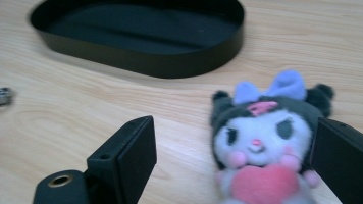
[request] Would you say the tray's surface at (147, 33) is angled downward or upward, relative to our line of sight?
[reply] up
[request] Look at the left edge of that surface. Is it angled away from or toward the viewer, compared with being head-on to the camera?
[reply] away
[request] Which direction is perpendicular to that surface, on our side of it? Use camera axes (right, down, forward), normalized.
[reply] (-0.18, -0.69, -0.70)
